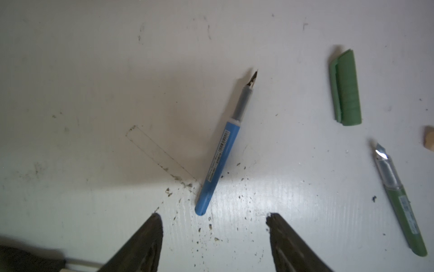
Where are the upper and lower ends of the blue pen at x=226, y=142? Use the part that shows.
x=255, y=70 and x=198, y=215
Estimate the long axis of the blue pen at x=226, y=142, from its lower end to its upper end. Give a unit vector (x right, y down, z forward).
(0.39, -0.92, -0.06)
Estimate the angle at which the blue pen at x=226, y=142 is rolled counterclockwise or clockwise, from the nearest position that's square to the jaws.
CW by 25°
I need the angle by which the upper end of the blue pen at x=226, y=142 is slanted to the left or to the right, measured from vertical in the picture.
Right by 22°
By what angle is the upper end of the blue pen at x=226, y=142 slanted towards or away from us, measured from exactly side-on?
Towards by 5°
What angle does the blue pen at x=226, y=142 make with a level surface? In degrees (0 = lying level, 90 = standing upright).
2°
